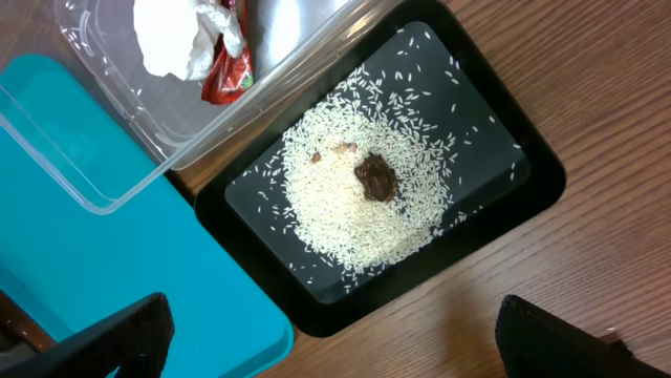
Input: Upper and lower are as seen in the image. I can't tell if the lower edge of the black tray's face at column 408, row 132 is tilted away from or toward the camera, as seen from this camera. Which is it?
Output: Away.
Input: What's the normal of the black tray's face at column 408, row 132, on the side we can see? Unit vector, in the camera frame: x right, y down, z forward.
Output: (-0.17, 0.31, -0.93)
